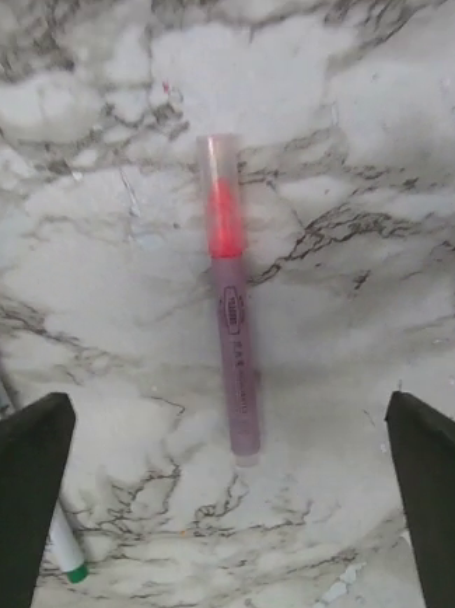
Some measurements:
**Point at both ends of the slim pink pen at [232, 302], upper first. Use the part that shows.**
[215, 135] and [248, 465]

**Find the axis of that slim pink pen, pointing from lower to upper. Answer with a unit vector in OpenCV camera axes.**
(-0.10, -0.96, -0.25)

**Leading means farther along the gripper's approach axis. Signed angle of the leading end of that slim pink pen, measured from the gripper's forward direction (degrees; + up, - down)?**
58

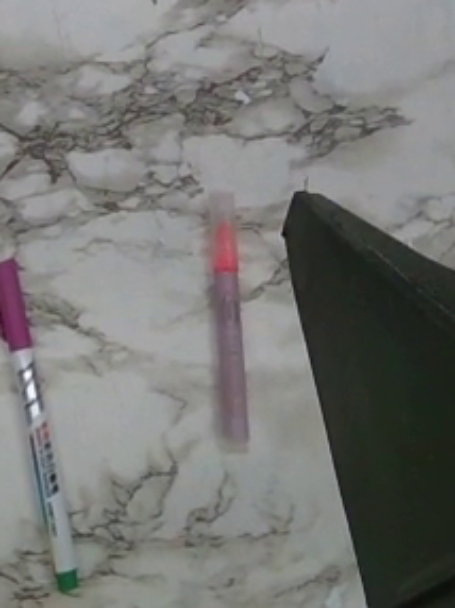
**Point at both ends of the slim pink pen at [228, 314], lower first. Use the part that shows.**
[235, 443] and [221, 194]

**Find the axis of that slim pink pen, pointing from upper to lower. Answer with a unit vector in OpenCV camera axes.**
(0.04, 0.99, -0.11)

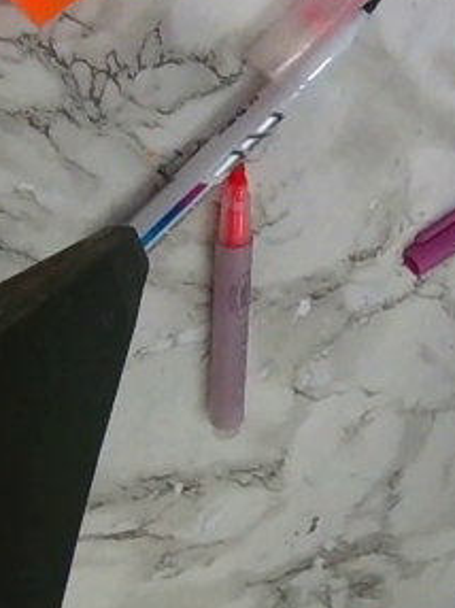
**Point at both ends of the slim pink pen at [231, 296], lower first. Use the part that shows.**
[223, 436] and [239, 164]

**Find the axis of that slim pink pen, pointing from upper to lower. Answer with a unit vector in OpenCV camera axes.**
(-0.03, 0.78, 0.63)

